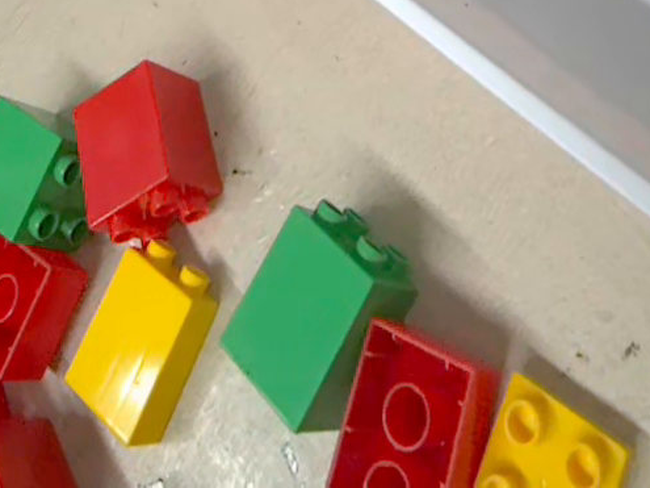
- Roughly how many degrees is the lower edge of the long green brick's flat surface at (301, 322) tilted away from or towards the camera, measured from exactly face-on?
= Towards by 4°
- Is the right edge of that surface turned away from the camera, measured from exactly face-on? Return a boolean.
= False
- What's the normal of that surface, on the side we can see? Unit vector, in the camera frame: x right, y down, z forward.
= [-0.46, -0.10, -0.88]
